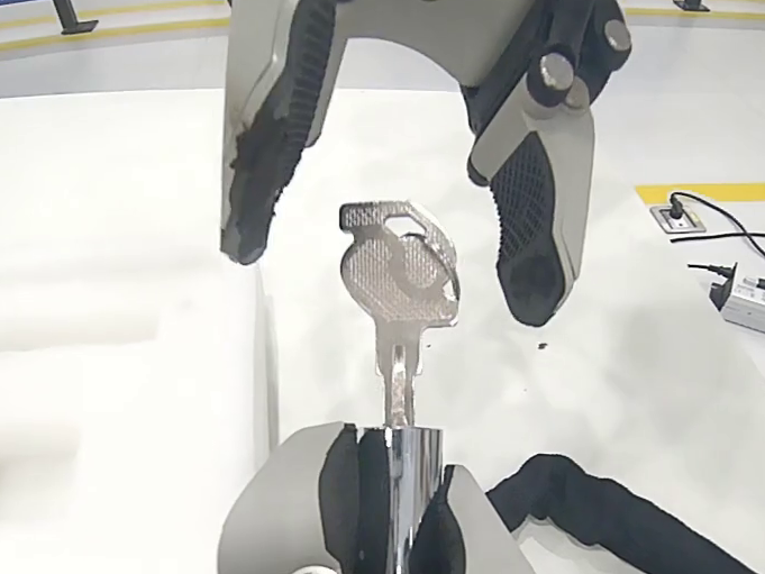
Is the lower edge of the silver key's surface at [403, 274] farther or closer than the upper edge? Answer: Closer.
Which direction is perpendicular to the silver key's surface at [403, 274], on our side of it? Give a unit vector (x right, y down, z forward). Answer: (-0.02, -0.13, -0.99)
